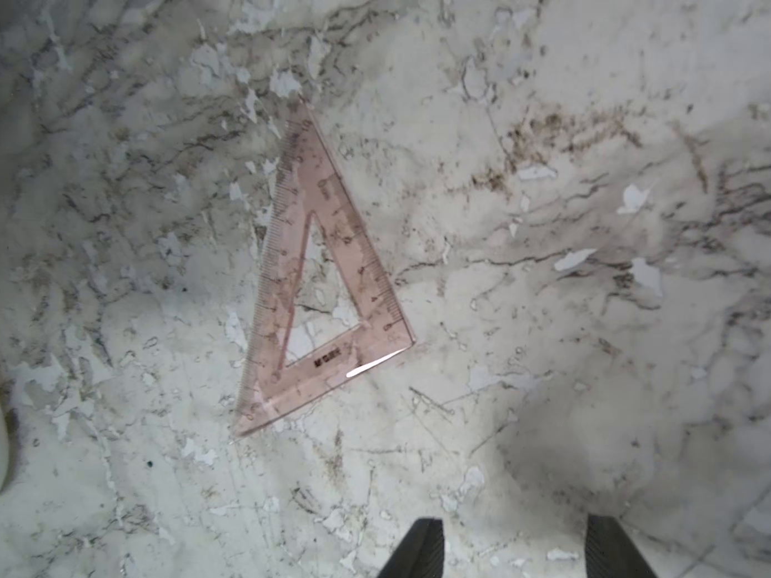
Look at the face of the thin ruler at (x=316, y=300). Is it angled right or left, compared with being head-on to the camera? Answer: left
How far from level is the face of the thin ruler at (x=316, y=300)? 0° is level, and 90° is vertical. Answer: 0°
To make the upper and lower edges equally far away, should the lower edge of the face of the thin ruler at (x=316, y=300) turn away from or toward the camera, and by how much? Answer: turn it toward the camera by 4°
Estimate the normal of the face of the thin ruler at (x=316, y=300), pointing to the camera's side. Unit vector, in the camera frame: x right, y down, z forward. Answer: (-0.53, 0.02, -0.85)
